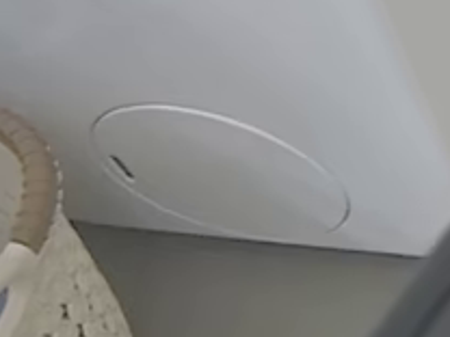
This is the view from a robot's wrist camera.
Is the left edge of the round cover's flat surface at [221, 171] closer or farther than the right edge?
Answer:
Farther
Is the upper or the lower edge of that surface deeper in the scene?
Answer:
The lower edge
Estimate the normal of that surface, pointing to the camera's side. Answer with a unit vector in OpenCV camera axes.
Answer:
[-0.38, 0.82, -0.42]
